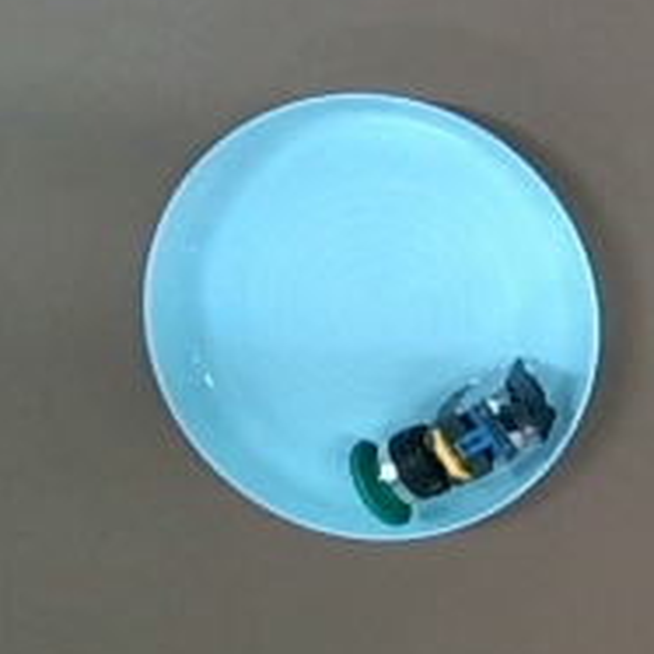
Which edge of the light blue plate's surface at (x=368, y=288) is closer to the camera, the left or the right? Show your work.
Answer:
Normal (right, down, forward): x=-0.31, y=0.26, z=-0.92
Result: right
